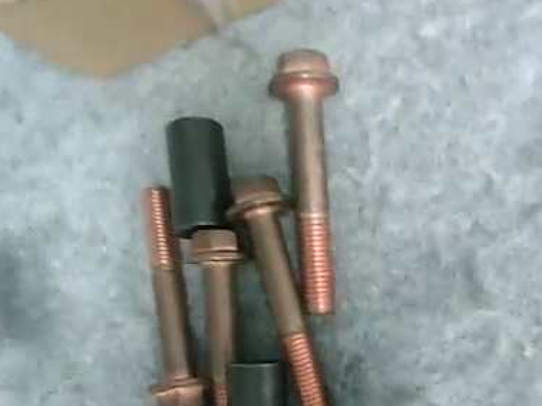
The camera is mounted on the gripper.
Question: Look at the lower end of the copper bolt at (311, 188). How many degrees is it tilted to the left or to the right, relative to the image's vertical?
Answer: Right by 5 degrees

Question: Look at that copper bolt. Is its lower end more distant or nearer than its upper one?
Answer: Nearer

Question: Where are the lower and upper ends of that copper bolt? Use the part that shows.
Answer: (321, 314) and (299, 50)

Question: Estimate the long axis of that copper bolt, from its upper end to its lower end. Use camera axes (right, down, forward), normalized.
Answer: (0.07, 0.99, -0.15)

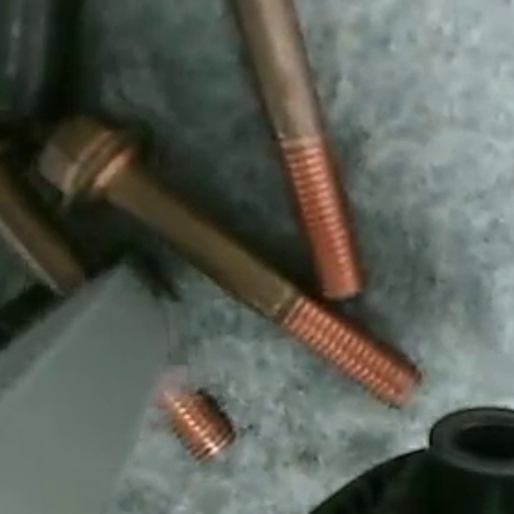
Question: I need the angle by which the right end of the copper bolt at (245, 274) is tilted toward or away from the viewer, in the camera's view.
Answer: Toward by 7 degrees

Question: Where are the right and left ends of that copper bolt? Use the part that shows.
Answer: (411, 396) and (53, 133)

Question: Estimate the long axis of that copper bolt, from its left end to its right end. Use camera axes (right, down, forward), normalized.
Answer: (0.78, 0.61, -0.11)

